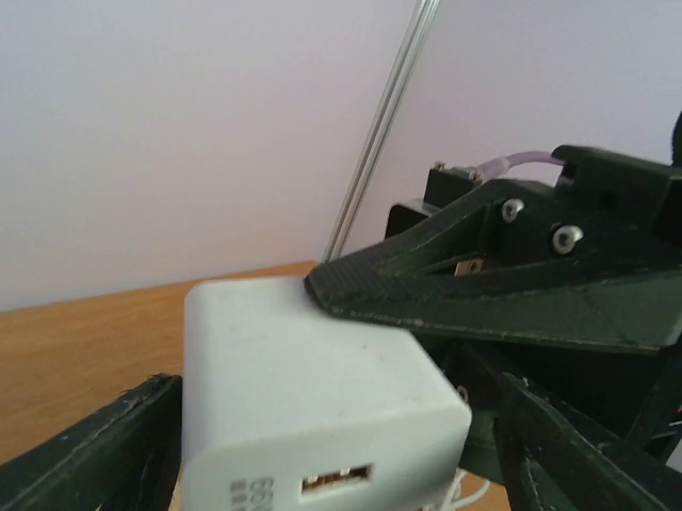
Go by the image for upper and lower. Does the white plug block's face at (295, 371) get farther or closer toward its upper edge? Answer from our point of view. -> Farther
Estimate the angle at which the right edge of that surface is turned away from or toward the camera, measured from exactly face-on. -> Away from the camera by 1 degree
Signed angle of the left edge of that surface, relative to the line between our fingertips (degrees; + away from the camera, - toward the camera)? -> -4
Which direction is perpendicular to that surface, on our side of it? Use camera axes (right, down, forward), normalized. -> x=0.08, y=-0.87, z=-0.49
